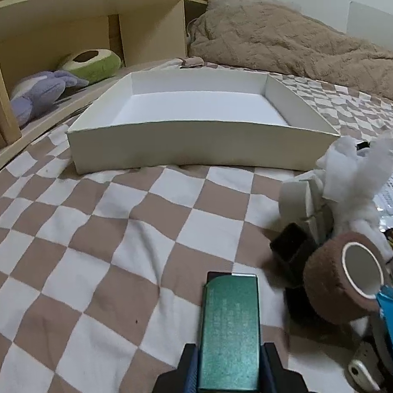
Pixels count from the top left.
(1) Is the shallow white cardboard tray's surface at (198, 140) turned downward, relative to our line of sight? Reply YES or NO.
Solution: YES
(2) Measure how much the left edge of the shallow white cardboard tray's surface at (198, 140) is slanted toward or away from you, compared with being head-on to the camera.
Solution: toward me by 1°
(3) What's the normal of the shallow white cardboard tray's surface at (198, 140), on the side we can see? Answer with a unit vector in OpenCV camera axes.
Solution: x=0.02, y=0.58, z=-0.81
